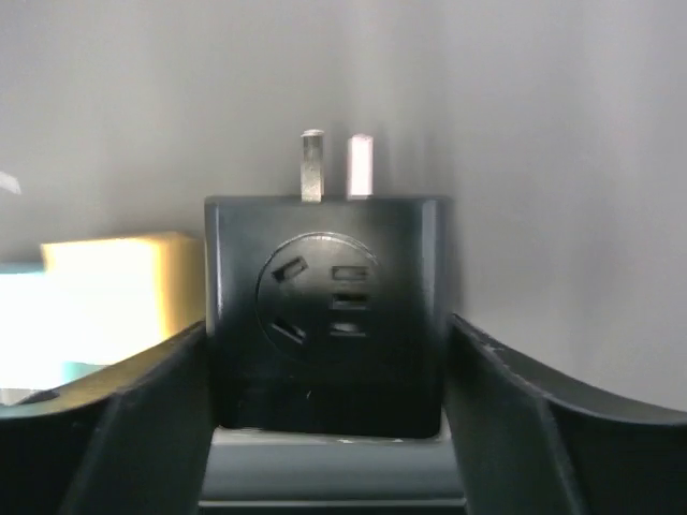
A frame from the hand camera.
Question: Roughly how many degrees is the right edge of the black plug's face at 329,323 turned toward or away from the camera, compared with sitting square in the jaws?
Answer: 7° toward the camera

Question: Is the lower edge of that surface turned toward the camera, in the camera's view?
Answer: no

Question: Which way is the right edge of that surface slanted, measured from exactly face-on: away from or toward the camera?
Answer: toward the camera

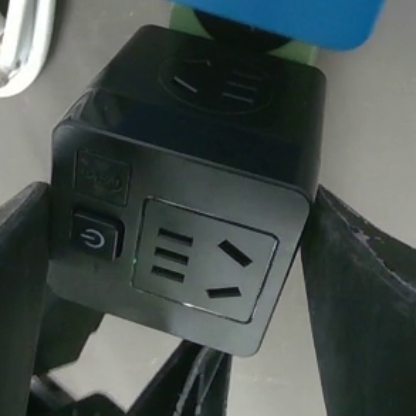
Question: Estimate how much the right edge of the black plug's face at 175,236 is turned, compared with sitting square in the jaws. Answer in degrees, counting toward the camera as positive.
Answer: 13

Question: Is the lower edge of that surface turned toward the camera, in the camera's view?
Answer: no

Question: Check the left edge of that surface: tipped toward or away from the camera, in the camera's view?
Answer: away from the camera

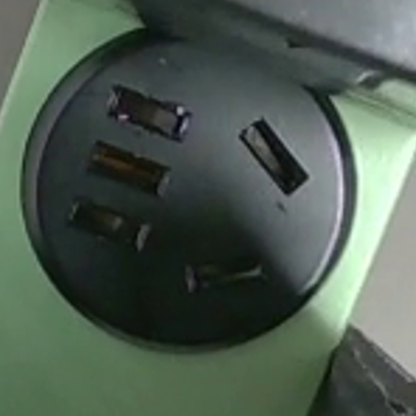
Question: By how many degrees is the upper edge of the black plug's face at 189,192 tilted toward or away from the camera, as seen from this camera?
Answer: 7° toward the camera

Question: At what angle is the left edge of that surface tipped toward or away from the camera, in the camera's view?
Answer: 4° toward the camera

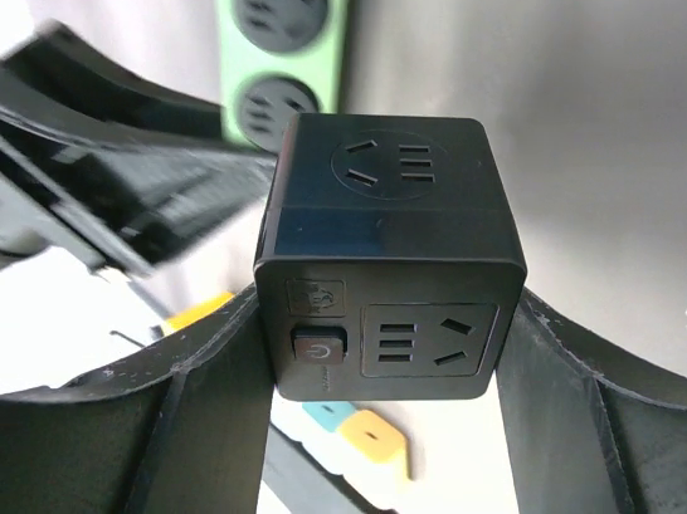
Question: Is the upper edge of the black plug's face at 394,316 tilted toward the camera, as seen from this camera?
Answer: yes

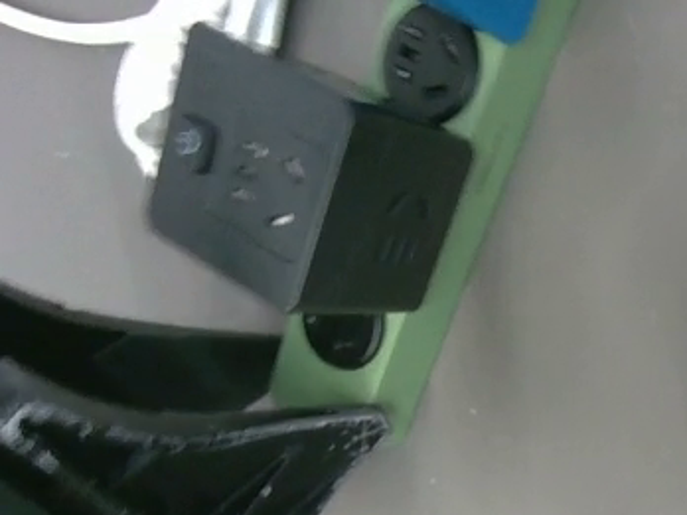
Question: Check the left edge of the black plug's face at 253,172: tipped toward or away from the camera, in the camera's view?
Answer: away from the camera

